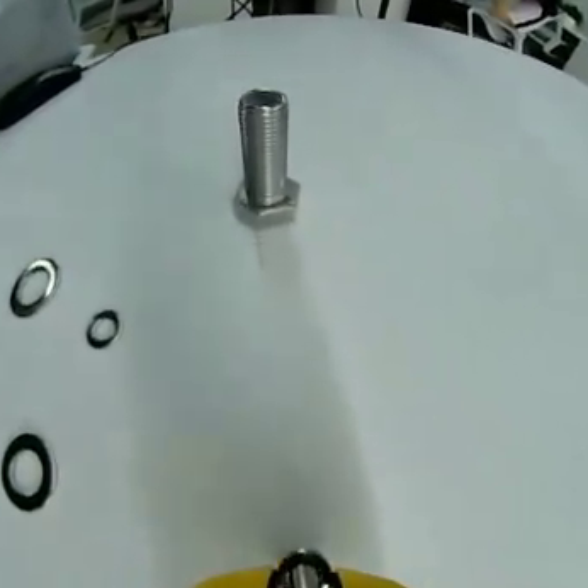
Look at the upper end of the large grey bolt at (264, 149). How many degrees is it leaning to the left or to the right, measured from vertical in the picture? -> 2° to the left
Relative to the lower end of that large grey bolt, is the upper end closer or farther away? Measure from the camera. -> closer
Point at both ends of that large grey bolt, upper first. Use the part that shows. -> (262, 90) and (267, 209)
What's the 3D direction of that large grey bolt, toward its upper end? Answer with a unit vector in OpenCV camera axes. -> (0.03, -0.50, -0.87)
